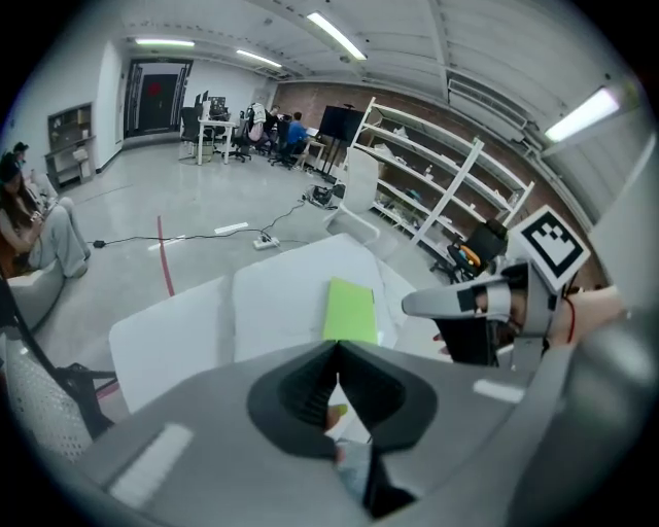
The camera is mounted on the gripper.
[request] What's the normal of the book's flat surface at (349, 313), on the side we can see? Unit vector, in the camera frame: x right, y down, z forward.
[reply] [0.33, -0.70, -0.63]
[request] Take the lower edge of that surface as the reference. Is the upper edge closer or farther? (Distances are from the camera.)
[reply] Farther
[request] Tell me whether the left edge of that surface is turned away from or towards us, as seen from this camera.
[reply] Towards
